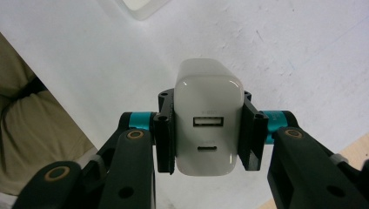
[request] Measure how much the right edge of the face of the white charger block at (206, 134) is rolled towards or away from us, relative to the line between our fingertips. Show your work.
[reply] Normal (right, down, forward): [0.00, 0.28, -0.96]
Line between the fingertips: [1.00, 0.01, 0.01]
Result: 0°
